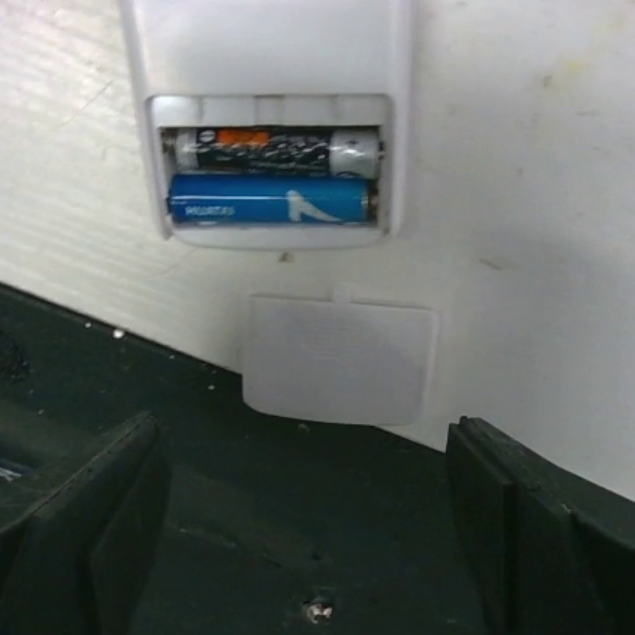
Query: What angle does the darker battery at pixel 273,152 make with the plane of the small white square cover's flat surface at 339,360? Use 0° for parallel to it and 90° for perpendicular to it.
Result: 6 deg
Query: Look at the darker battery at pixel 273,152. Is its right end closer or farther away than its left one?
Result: Closer
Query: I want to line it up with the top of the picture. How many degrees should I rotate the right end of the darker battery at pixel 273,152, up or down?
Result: 0 deg
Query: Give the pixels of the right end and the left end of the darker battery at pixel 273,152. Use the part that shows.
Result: 379,153 and 164,151
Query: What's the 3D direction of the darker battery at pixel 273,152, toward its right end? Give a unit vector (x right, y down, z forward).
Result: x=0.99, y=0.04, z=-0.12
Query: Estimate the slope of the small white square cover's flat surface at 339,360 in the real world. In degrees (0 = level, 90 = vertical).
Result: 2 deg
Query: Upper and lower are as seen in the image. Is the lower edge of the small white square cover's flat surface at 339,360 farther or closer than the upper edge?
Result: Farther
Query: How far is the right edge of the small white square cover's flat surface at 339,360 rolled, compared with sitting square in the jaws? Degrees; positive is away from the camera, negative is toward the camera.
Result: -1
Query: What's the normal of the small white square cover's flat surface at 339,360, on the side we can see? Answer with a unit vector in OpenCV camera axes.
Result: x=-0.02, y=0.43, z=-0.90
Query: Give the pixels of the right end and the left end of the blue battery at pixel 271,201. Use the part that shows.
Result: 373,201 and 167,200
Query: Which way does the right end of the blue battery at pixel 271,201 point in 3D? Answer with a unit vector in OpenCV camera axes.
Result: x=1.00, y=0.02, z=-0.07
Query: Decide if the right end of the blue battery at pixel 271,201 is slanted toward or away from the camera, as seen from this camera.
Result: Toward
